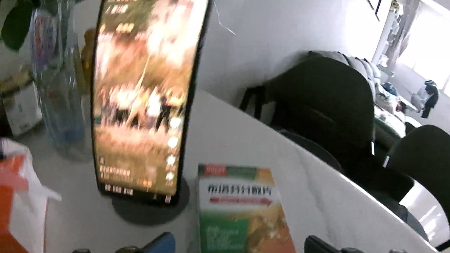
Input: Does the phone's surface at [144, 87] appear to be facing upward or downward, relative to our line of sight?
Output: down
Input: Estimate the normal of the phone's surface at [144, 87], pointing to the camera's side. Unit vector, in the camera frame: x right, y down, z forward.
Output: (0.04, 0.34, -0.94)
